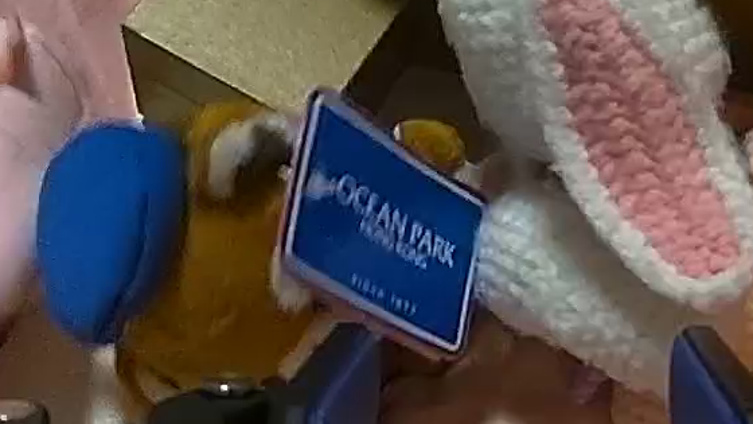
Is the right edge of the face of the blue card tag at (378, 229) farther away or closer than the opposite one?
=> farther away
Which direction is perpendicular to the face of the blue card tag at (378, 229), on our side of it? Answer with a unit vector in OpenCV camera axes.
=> (0.72, -0.06, -0.69)
